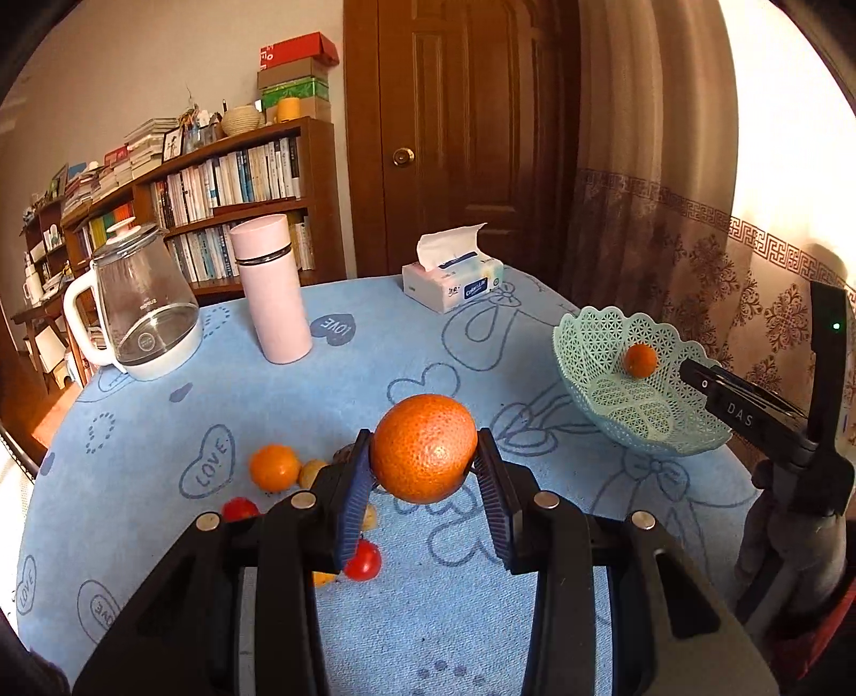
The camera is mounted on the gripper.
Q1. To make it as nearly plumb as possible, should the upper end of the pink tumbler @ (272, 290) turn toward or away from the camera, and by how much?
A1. 0 degrees

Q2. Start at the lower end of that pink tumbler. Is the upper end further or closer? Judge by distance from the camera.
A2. closer

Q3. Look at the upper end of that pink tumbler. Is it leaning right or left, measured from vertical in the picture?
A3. left

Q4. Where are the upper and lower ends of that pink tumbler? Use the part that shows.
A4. (260, 217) and (289, 363)

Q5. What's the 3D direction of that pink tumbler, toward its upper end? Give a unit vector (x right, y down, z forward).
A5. x=0.02, y=-0.82, z=-0.57

